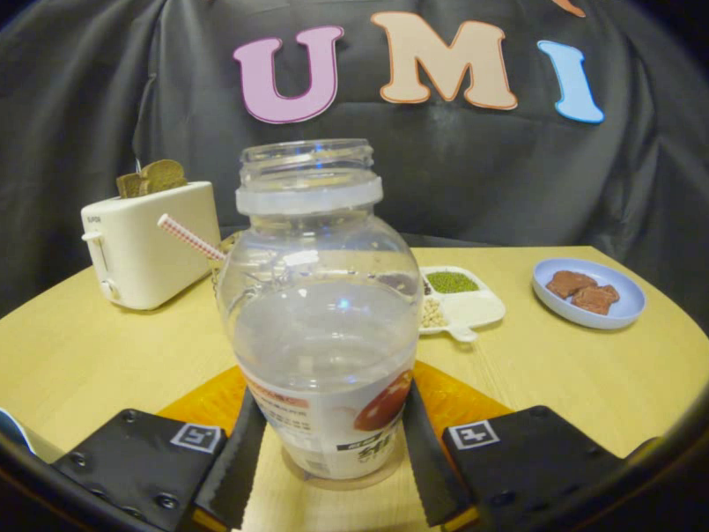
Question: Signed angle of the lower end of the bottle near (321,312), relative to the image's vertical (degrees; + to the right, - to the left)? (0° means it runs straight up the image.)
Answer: 6

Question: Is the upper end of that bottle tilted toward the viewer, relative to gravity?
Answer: No.

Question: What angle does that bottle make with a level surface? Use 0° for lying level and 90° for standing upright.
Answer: 71°.

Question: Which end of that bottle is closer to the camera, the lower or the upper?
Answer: The upper end.

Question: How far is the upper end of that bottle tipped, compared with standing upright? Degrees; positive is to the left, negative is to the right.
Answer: 0

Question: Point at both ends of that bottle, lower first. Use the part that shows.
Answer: (344,479) and (307,140)

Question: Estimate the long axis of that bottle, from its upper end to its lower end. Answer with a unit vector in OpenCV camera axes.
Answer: (0.07, 0.99, 0.13)

